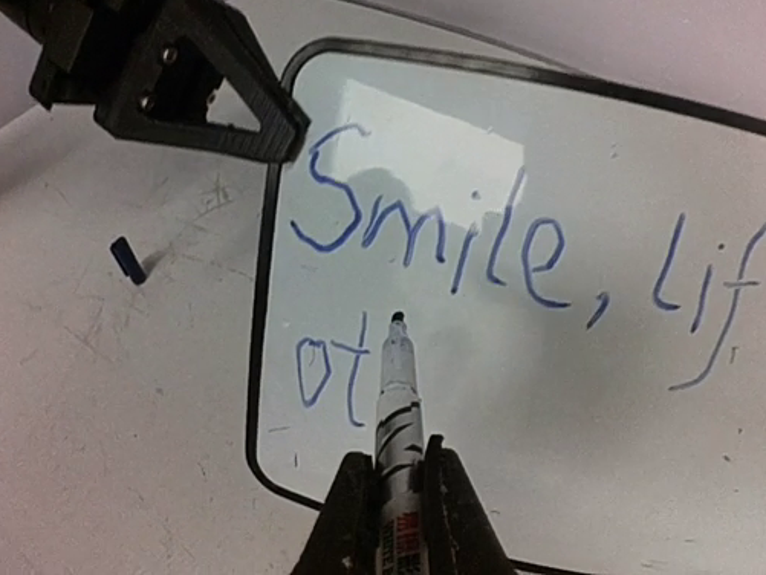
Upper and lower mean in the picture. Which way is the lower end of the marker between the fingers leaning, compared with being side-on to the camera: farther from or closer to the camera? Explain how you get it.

Ends: lower (404, 574); upper (394, 312)
Axis, upper to lower (right, down, forward): x=0.00, y=0.46, z=-0.89
Result: Closer to the camera.

